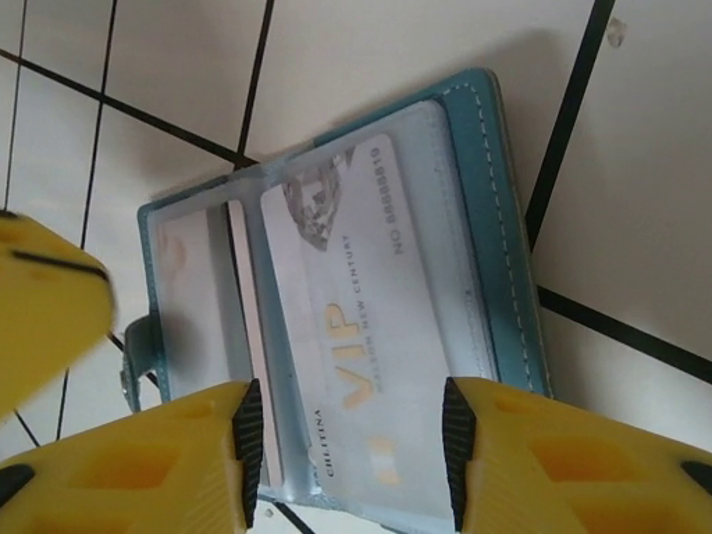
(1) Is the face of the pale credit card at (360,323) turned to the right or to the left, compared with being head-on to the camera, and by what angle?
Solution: To the left by 41 degrees
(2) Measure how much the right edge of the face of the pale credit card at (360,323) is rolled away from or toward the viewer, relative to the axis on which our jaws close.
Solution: Toward the viewer by 41 degrees
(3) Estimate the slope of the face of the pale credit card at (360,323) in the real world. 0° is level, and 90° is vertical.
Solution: 2 degrees
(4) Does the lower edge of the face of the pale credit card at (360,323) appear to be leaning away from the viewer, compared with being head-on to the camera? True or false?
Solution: True
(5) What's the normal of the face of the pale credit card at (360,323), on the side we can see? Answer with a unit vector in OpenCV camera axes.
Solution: (-0.65, 0.13, -0.75)
